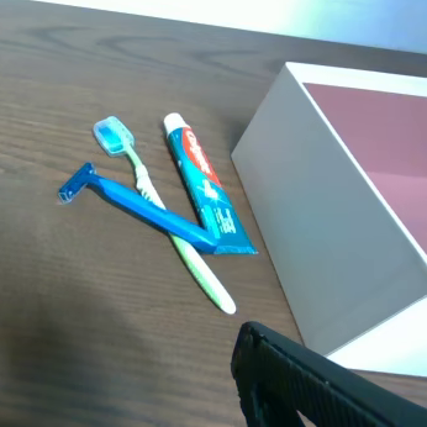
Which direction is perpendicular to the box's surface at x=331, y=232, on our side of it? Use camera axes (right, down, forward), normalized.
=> [-0.90, -0.05, -0.43]
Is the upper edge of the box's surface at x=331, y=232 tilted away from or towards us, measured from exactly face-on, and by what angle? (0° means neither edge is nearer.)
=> 3 degrees away
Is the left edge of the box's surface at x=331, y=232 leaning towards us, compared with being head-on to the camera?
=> No
